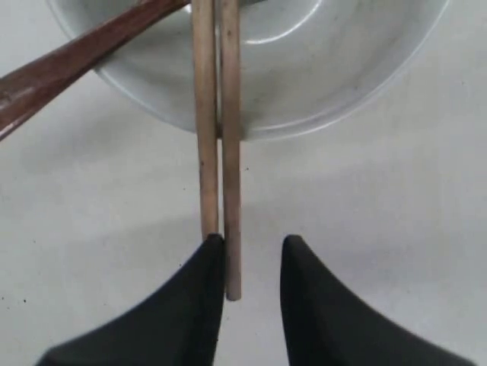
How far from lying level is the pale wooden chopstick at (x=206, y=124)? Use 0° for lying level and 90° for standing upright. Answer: 3°
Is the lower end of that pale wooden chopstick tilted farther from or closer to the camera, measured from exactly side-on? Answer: farther from the camera
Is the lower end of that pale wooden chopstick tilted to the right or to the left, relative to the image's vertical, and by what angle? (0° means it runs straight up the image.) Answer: to the right by 2°
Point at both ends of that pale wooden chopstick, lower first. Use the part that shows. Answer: (x=210, y=239) and (x=202, y=0)
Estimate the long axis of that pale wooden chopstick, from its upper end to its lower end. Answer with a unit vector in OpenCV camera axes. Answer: x=0.01, y=0.95, z=0.30
